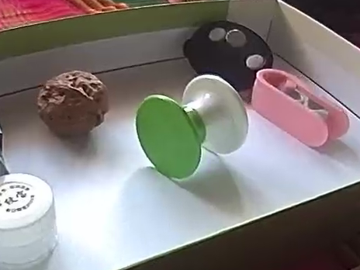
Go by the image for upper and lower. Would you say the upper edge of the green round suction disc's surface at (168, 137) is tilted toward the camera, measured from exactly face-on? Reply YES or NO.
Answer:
YES
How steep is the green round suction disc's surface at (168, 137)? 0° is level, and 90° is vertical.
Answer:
86°.
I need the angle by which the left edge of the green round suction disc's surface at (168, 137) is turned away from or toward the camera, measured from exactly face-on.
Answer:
41° away from the camera.
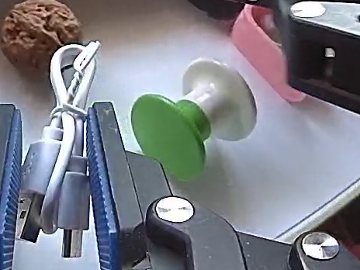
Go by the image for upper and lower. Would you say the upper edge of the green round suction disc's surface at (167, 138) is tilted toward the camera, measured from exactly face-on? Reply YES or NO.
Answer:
YES
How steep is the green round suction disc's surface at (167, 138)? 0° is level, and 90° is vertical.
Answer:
86°.
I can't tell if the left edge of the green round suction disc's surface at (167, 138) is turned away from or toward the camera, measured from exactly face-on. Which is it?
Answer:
Away from the camera.
